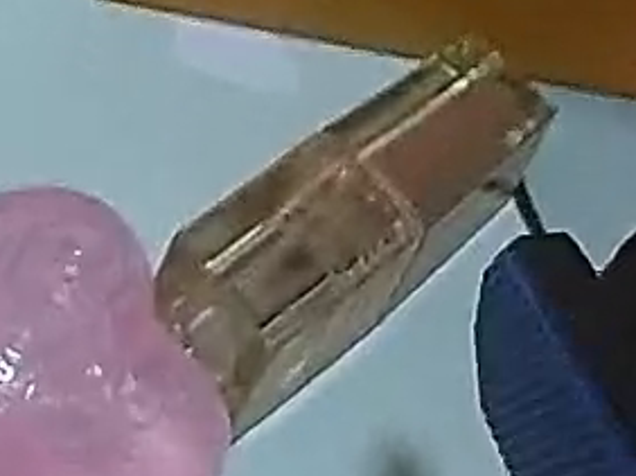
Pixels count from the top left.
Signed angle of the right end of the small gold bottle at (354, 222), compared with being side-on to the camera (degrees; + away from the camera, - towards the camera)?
45
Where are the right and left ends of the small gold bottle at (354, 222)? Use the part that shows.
(522, 74) and (180, 365)
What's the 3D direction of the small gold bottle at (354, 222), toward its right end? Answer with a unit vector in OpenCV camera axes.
[0.57, -0.47, 0.67]
